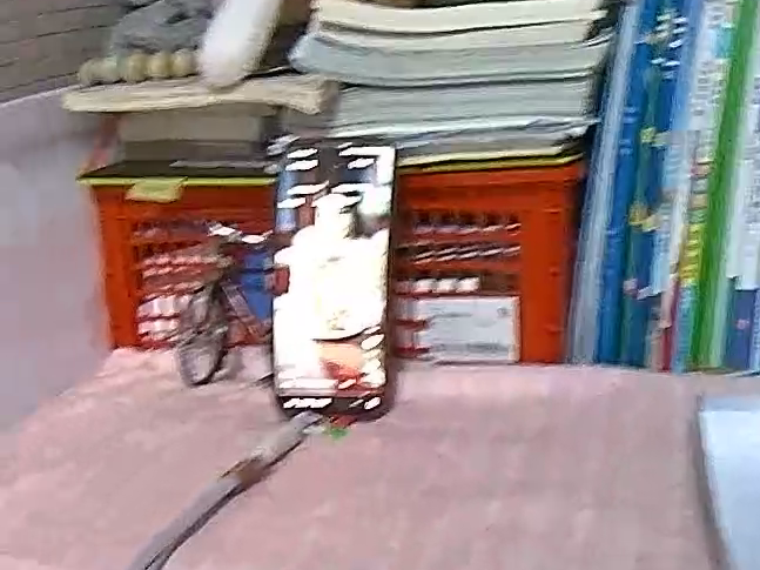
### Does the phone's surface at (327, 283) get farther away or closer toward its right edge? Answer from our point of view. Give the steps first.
Normal (right, down, forward): x=-0.29, y=0.04, z=-0.96
Result: Closer.

